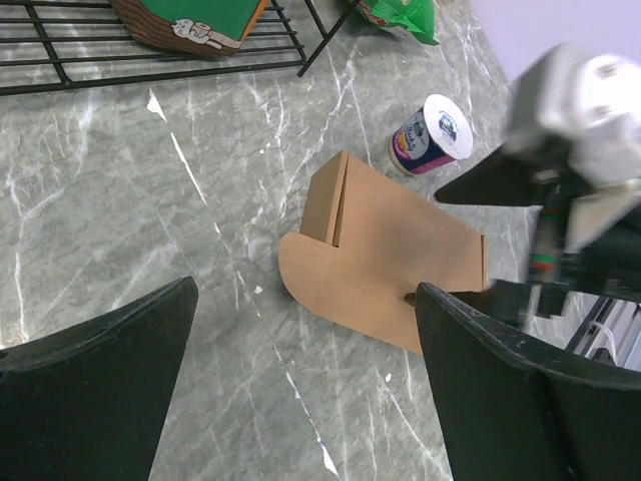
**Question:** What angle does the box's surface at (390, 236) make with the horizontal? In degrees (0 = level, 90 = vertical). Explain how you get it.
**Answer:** Normal (right, down, forward): x=0.56, y=-0.31, z=-0.77
Up: x=0.54, y=-0.28, z=-0.79
Result: 2 degrees

